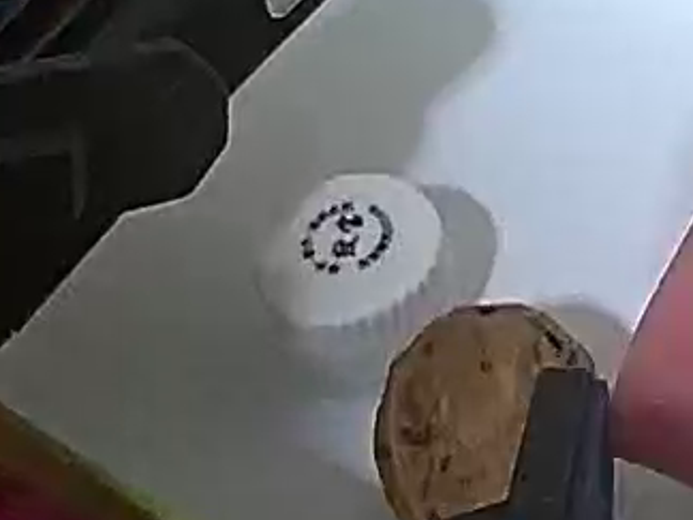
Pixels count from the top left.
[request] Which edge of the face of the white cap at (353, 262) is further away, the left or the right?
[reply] the left edge
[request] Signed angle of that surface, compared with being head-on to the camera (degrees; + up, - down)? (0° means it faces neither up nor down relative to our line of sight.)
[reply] 38
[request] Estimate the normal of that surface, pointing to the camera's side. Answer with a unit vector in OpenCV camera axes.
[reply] (-0.29, -0.59, -0.76)
